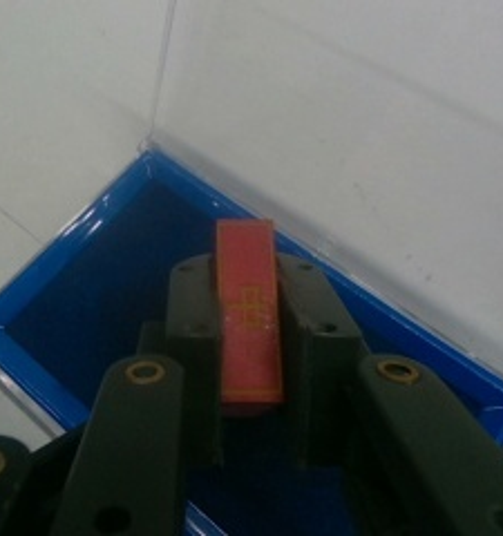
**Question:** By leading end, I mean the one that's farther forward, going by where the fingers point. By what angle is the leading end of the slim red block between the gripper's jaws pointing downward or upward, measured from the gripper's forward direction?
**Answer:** 49 degrees up.

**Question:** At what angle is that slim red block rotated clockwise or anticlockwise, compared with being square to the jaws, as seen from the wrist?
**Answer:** 1 degree anticlockwise.

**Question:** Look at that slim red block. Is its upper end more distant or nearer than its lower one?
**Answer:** More distant.

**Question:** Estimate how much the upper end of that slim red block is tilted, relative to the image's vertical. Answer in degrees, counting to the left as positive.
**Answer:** 3

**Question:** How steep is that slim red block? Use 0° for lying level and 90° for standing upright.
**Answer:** 1 degree.

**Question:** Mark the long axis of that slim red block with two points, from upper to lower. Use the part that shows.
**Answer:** (x=243, y=219) and (x=252, y=414)

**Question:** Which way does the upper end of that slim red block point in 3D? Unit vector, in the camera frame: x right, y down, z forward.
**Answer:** (-0.05, -0.92, 0.39)

